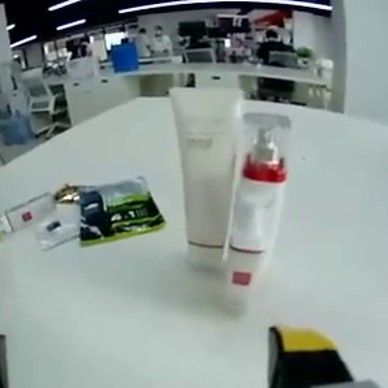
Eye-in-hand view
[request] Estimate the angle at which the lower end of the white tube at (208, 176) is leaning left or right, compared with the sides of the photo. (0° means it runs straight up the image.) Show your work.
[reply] Ends: lower (206, 267); upper (204, 87)
Result: 0°
